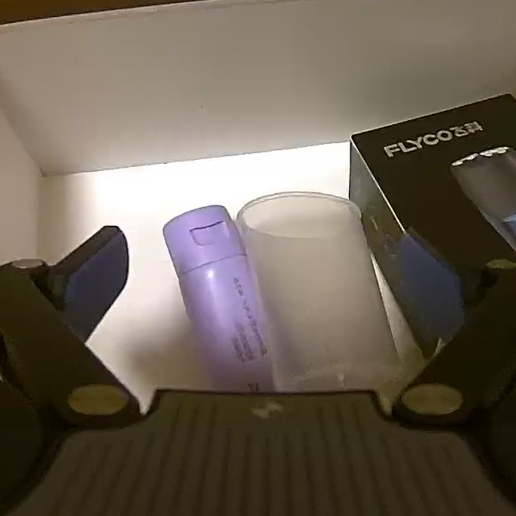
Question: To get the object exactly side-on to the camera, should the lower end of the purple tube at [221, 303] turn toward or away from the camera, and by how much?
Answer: turn it 6° away from the camera

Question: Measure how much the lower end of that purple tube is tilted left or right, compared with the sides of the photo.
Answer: 13° right

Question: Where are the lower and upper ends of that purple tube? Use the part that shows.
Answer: [244, 398] and [199, 208]

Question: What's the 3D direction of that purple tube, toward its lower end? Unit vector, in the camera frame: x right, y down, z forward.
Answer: (0.23, 0.96, -0.17)

